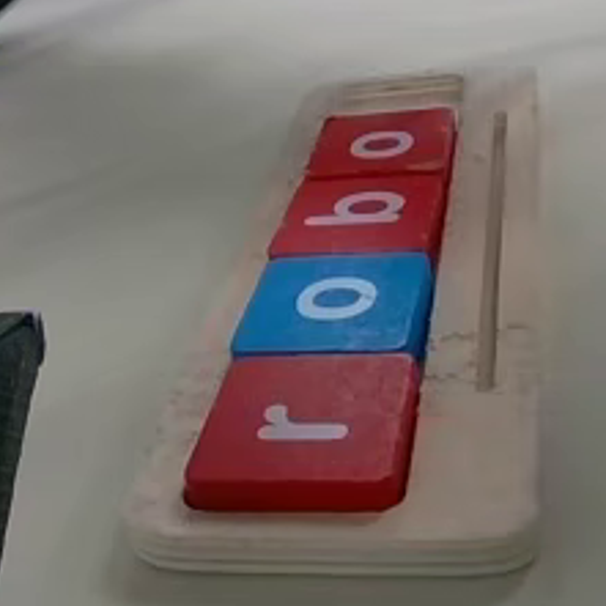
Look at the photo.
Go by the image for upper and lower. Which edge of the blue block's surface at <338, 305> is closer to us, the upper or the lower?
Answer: Lower.
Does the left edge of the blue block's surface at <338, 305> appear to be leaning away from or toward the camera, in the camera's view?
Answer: Away.
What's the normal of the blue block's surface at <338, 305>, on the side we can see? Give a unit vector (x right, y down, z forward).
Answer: [-0.16, -0.84, -0.52]
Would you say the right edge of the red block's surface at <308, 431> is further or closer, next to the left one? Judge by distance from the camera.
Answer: Closer.
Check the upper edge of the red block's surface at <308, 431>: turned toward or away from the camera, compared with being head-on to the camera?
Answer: Away.
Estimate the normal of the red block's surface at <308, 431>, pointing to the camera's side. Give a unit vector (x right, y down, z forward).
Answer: [-0.17, -0.81, -0.56]
